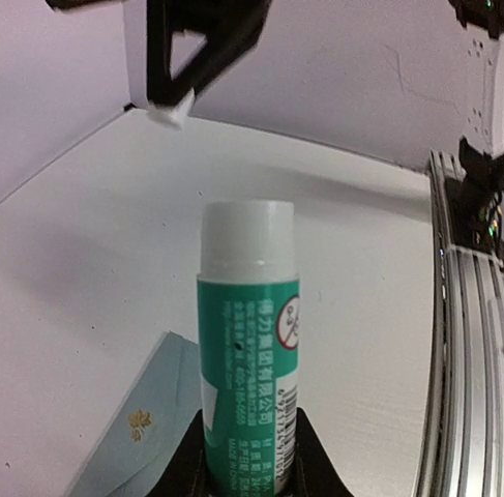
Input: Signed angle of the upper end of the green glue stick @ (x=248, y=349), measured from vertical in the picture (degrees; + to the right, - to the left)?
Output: 0
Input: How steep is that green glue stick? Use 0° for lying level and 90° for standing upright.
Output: 46 degrees
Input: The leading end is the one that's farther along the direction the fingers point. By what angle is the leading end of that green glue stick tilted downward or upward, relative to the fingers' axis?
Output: 65 degrees up
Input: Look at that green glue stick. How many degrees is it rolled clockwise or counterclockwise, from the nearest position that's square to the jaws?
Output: 0 degrees
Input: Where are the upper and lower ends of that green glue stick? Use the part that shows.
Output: (x=247, y=201) and (x=249, y=496)
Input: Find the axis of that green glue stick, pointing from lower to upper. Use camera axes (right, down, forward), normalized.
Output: [0.00, -1.00, -0.02]
